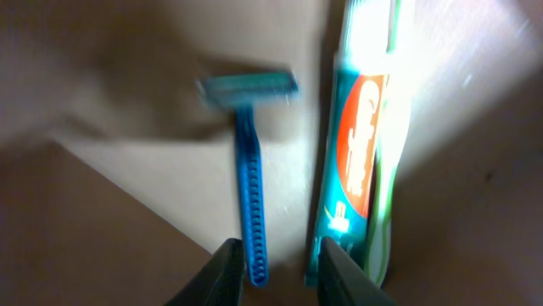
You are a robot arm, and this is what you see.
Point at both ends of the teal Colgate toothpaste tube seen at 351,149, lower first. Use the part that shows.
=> 334,291 and 369,0
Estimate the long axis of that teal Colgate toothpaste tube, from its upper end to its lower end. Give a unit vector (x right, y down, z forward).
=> (-0.01, 0.93, 0.36)
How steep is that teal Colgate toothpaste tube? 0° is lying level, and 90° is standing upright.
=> 1°
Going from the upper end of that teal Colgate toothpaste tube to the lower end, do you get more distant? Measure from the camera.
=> Yes
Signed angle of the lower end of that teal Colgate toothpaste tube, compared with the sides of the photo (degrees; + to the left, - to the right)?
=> 7
